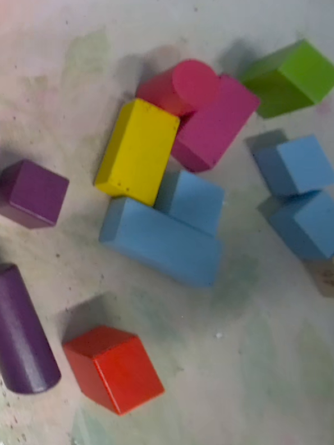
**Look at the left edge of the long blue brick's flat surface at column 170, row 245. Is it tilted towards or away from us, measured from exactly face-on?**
Towards.

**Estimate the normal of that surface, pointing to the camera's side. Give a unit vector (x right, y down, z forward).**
(0.67, -0.12, -0.73)

